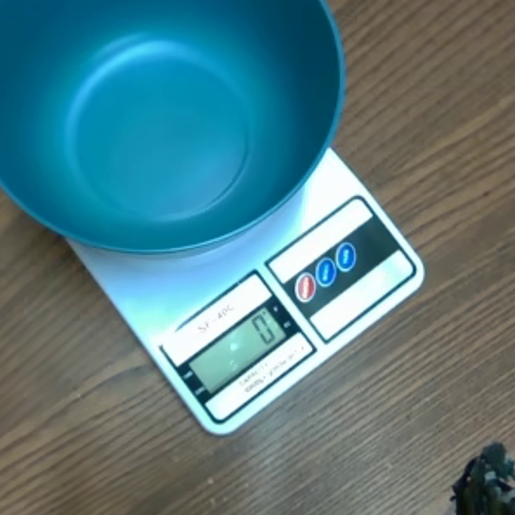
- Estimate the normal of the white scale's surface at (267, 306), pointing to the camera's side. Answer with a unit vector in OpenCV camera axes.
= [0.14, -0.19, -0.97]
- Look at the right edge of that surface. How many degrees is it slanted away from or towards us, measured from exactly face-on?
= 9° away from us
